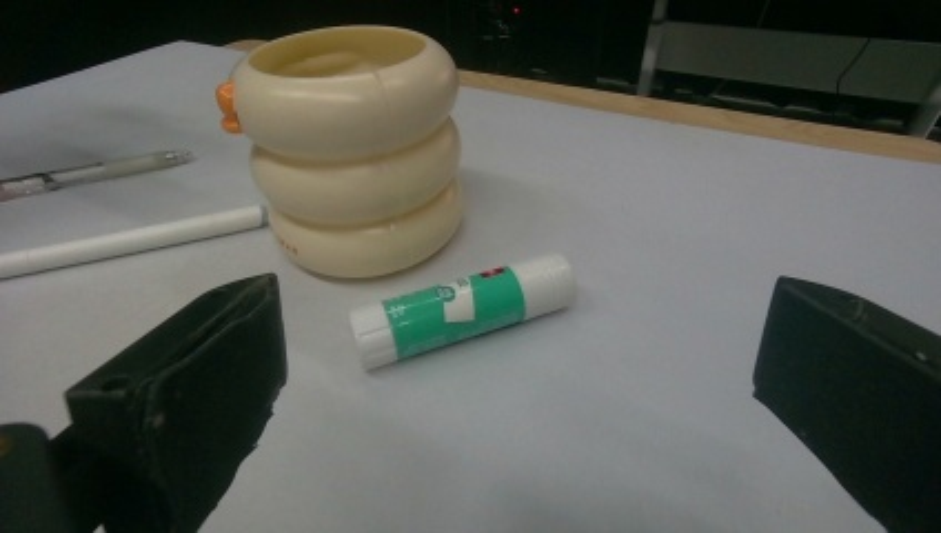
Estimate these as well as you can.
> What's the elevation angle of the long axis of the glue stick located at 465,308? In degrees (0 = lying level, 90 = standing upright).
1°.
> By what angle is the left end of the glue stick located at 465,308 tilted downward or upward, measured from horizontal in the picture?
16° down.
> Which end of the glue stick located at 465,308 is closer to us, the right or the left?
Left.
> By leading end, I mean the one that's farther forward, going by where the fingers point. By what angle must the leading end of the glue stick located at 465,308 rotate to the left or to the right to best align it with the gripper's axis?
Turn it 70° left.
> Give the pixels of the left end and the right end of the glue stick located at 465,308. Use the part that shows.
355,340 and 573,277
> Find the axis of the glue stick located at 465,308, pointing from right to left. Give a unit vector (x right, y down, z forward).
x=-0.93, y=0.25, z=-0.28
